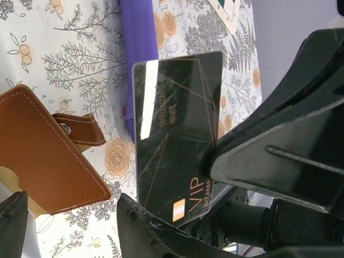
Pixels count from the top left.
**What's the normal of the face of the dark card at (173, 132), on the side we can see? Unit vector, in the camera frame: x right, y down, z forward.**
x=0.67, y=0.22, z=-0.71

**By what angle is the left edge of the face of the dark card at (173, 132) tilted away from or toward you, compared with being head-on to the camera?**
44° toward

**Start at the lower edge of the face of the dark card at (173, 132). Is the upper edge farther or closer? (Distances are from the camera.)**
closer

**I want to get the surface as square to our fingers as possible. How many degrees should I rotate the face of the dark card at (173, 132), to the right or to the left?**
turn it 27° left

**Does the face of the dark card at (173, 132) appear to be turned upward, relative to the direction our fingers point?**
yes

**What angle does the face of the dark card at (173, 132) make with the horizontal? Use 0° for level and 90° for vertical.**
23°

